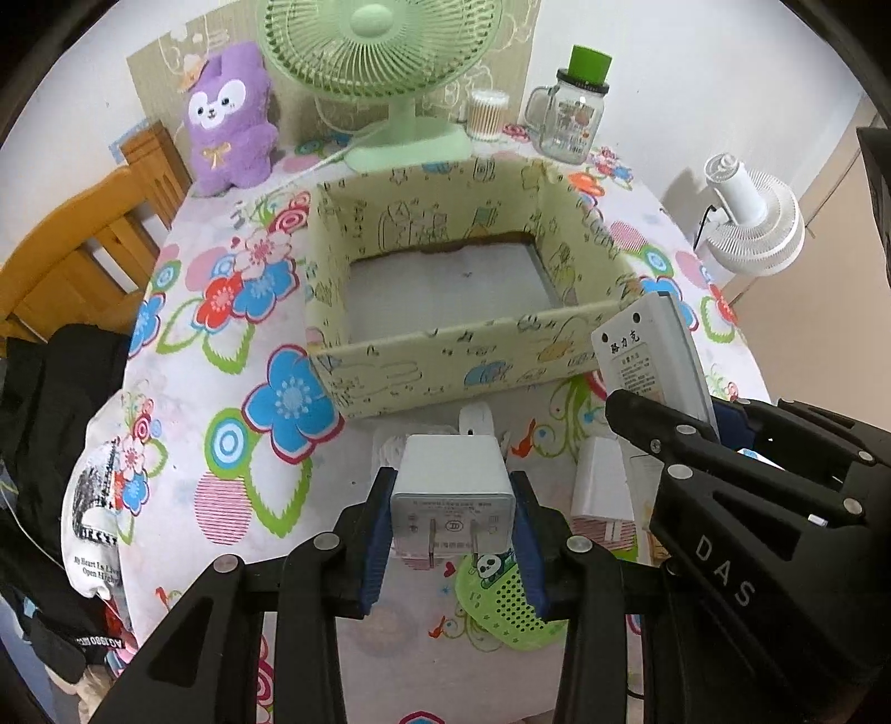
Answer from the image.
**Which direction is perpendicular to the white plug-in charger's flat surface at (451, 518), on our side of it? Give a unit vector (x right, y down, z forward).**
(-0.03, 0.21, -0.98)

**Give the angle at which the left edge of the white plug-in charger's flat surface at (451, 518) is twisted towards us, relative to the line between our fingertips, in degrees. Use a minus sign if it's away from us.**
-2

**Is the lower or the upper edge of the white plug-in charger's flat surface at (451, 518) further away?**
lower

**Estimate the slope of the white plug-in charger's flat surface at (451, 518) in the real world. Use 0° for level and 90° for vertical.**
39 deg

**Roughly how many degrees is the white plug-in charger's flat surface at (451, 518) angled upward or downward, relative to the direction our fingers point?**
down by 1 deg

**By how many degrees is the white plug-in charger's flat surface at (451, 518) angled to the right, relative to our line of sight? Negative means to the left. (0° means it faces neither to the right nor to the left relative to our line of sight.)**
-1

